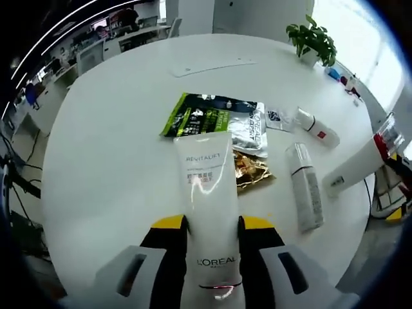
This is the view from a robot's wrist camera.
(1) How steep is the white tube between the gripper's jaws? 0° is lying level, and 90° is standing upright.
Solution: 18 deg.
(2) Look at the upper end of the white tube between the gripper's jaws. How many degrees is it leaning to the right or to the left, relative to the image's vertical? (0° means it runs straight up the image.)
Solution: To the left by 6 deg.
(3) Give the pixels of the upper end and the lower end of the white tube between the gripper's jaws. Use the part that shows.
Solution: (203, 133) and (219, 286)
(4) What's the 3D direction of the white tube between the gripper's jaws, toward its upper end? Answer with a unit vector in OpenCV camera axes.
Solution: (-0.09, -0.98, 0.20)
